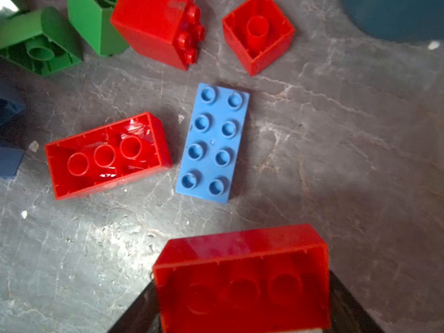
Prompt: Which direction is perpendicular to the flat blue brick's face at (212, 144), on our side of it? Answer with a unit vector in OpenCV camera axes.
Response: x=-0.10, y=-0.05, z=-0.99

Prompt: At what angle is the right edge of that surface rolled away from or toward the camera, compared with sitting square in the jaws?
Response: 1° toward

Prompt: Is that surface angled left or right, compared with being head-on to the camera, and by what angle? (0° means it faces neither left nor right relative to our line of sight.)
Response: 8° left

